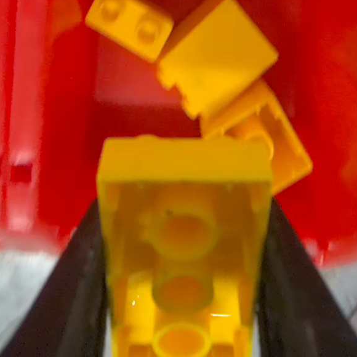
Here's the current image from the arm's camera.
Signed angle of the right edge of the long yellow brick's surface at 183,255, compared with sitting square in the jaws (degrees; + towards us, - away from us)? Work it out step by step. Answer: Normal (right, down, forward): [0.00, 0.60, -0.80]
Line between the fingertips: [1.00, 0.00, -0.01]
Result: 0
